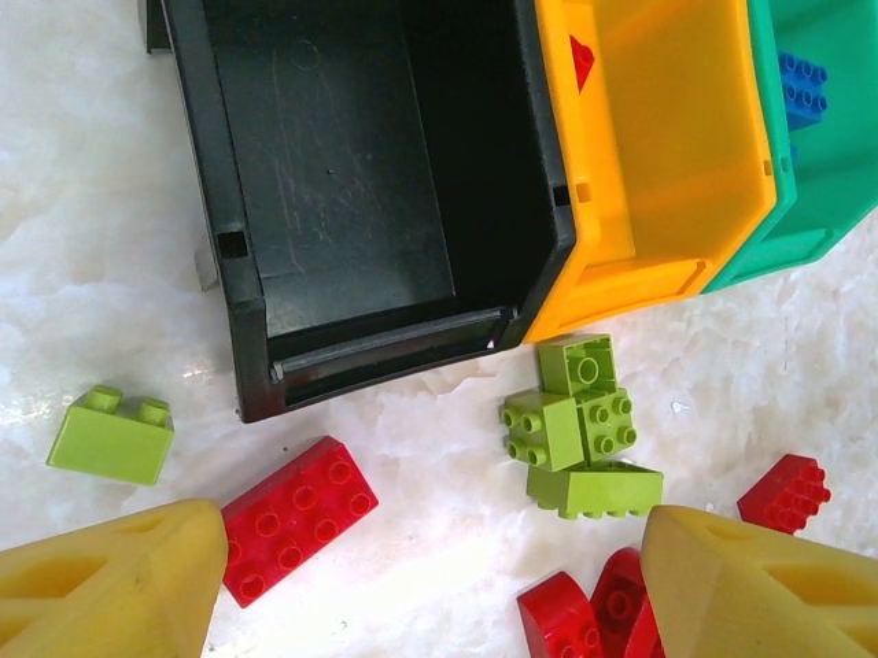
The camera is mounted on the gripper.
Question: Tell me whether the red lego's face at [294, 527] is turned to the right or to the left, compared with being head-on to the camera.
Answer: right

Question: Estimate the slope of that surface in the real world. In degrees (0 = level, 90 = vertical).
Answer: 5 degrees

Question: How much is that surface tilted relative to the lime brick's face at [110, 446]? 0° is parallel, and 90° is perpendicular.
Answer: 6 degrees

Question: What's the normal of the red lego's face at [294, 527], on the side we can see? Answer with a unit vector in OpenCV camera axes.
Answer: x=0.46, y=-0.09, z=-0.89

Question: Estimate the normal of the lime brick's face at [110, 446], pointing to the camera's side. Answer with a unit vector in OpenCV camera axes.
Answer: x=0.48, y=0.01, z=-0.88

